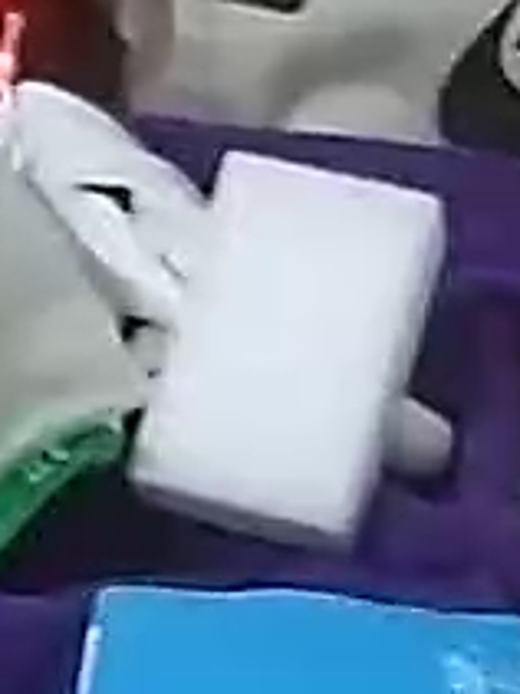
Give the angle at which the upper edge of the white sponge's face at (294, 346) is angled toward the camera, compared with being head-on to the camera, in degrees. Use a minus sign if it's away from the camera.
-22

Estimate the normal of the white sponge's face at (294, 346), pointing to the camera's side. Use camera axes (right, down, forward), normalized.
(-0.08, -0.37, -0.93)

